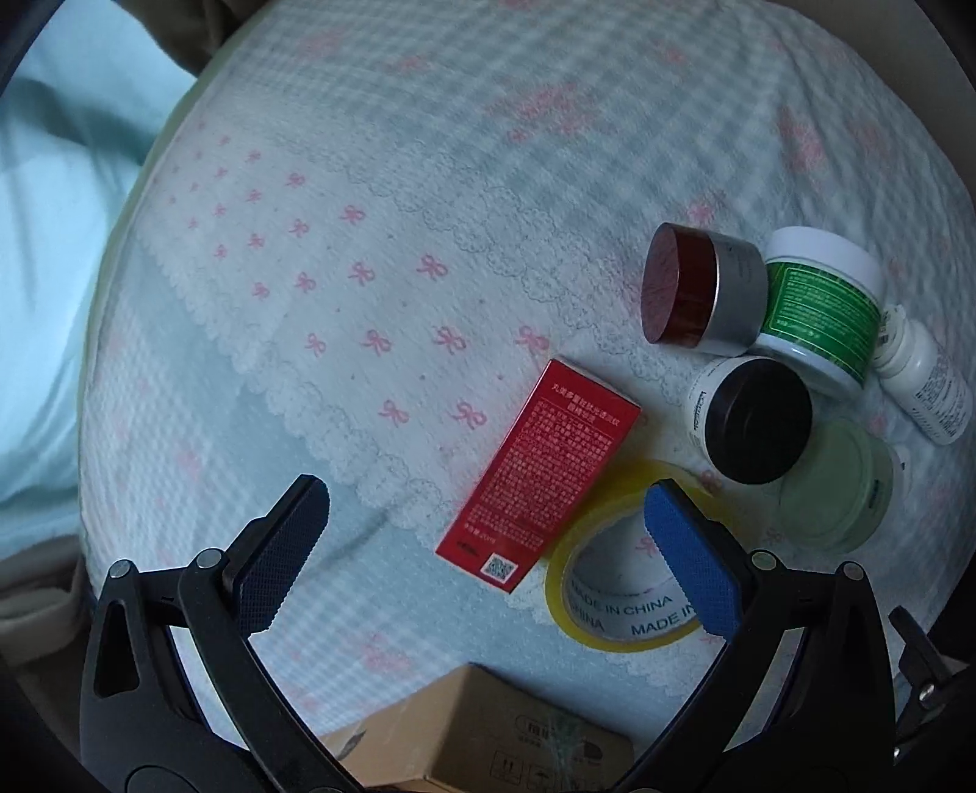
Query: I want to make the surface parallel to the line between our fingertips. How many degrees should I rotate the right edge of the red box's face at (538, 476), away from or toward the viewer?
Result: Turn it away from the viewer by 13 degrees.
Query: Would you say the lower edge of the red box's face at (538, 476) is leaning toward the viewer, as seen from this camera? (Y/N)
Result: N
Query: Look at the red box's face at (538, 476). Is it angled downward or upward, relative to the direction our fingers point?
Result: Up.
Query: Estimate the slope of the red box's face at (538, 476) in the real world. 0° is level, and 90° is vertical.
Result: 2 degrees.
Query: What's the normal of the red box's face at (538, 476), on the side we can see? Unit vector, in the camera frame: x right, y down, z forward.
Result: (-0.22, 0.10, -0.97)
